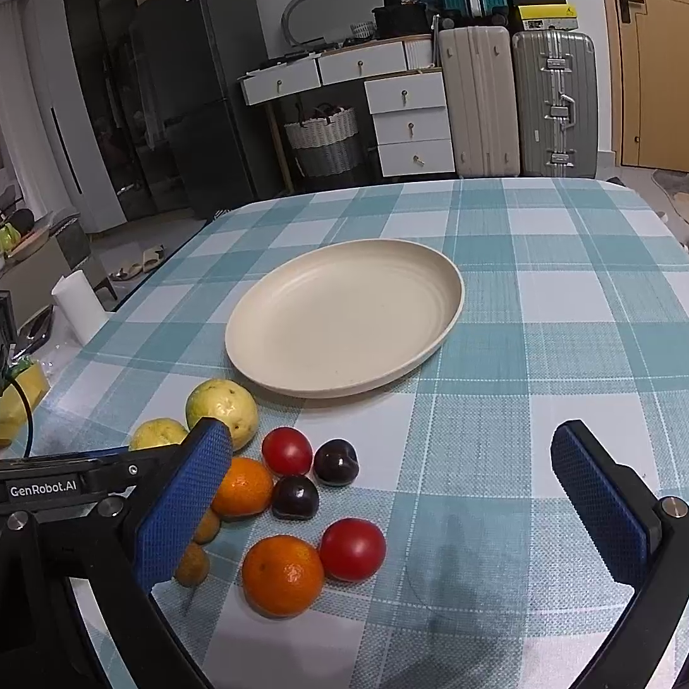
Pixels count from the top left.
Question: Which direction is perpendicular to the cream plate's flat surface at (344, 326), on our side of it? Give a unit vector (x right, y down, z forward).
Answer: (-0.25, -0.71, -0.66)

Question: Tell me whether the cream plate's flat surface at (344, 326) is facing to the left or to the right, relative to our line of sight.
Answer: Left.

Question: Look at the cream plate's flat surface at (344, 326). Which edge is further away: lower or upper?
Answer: The upper edge.

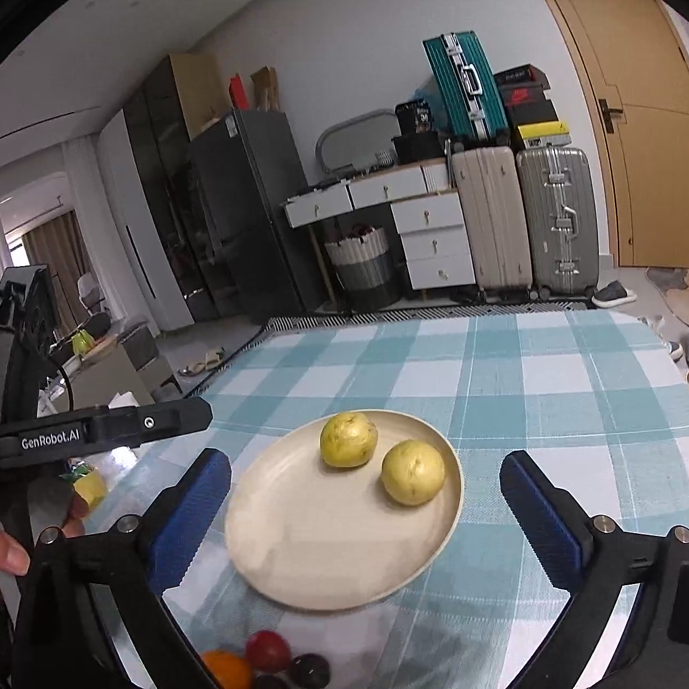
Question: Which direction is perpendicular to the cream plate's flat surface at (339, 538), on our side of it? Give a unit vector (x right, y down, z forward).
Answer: (-0.30, -0.86, -0.42)

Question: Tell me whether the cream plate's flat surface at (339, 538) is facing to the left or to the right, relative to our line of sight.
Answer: Left.

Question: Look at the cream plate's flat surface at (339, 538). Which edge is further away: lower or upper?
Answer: The upper edge.

